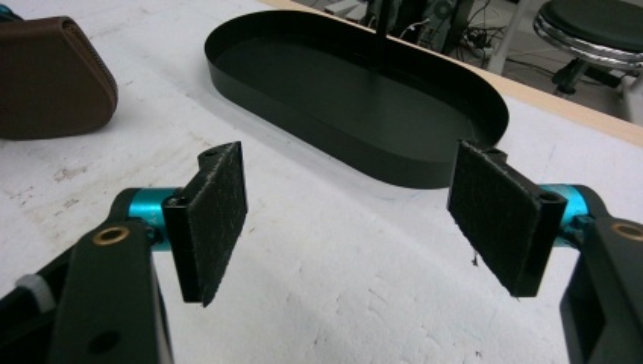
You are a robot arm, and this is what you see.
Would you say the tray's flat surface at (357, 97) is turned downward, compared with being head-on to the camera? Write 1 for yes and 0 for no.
0
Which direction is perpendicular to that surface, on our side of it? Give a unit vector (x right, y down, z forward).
(0.04, -0.64, -0.77)
